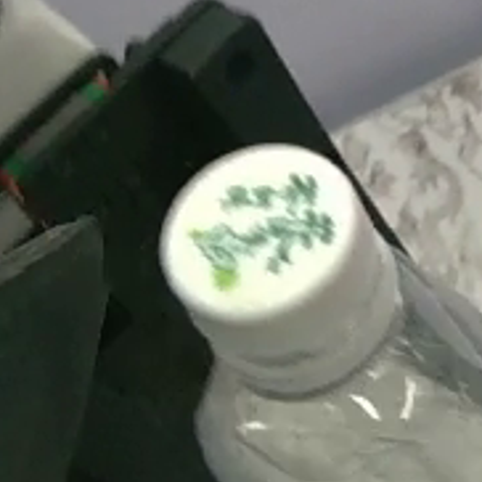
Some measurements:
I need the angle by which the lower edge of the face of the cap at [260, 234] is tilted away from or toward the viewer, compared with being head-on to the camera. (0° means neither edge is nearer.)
26 degrees toward the viewer
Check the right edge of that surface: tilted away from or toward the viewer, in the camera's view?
Toward the viewer
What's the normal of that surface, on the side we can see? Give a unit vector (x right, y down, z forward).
[-0.33, -0.41, -0.85]
